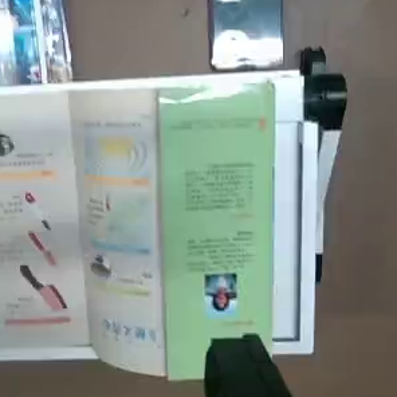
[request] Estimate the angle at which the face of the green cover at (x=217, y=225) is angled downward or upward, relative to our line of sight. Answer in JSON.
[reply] {"direction": "down", "degrees": 16}
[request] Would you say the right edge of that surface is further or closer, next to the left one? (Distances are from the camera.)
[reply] further
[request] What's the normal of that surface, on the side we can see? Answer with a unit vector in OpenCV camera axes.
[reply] x=0.20, y=0.21, z=-0.96
